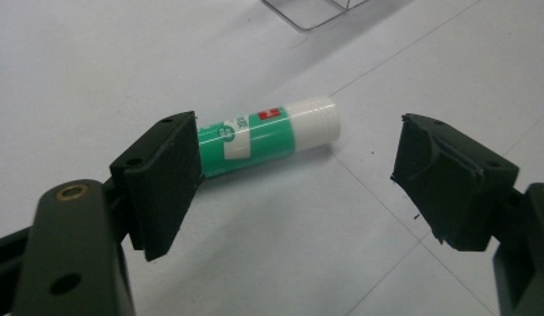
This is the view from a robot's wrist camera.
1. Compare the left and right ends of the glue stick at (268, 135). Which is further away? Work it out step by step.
Ends: left (198, 157); right (339, 113)
Axis, right to left (right, down, forward): [-0.93, 0.31, -0.20]
Result: Right
